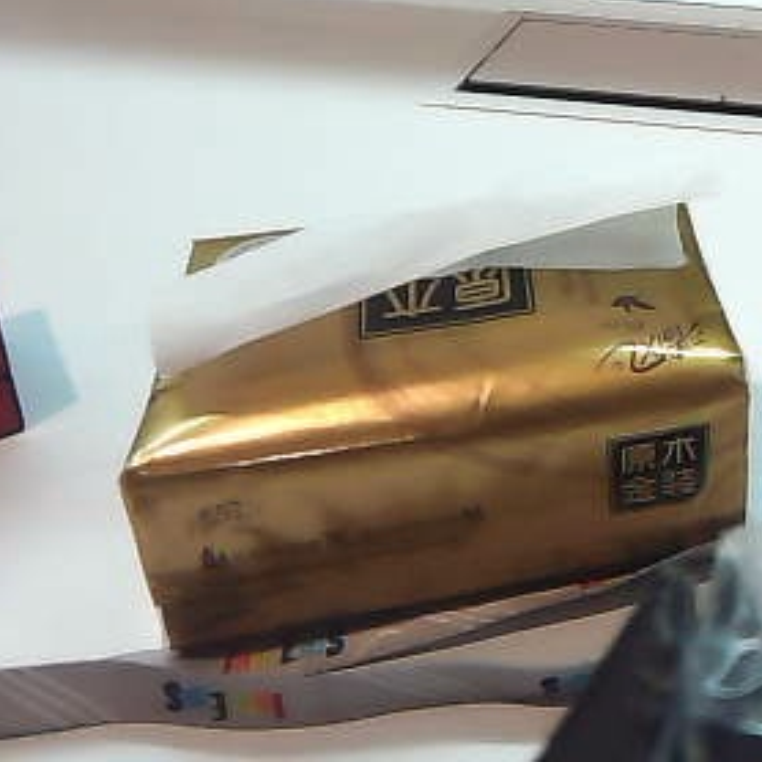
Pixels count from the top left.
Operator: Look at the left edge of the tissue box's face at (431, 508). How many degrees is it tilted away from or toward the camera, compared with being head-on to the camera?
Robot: Toward by 4 degrees.
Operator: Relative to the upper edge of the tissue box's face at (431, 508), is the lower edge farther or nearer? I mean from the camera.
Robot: Farther.
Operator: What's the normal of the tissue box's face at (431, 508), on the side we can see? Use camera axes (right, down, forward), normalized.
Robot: x=0.01, y=0.57, z=-0.82
